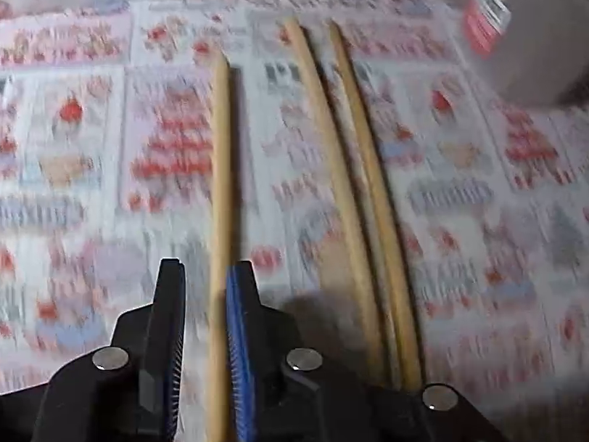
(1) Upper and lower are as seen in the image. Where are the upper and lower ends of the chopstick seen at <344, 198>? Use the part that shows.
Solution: <292, 17> and <381, 382>
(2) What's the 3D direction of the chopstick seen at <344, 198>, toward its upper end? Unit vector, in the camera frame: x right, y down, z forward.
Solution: x=-0.19, y=-0.93, z=0.31
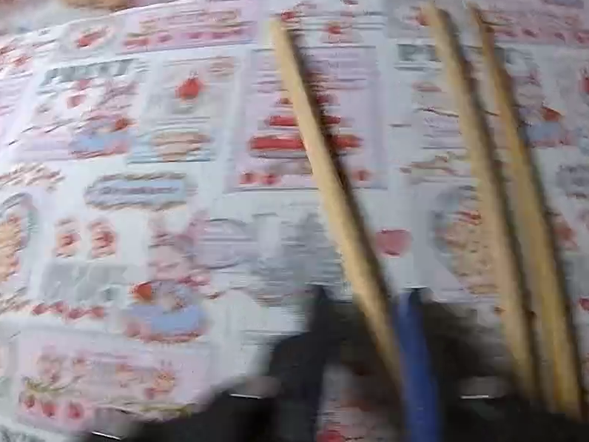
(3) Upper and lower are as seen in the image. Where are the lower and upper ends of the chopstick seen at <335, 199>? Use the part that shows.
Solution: <402, 381> and <273, 16>
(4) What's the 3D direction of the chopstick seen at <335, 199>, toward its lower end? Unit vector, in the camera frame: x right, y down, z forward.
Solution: x=0.25, y=0.85, z=-0.47
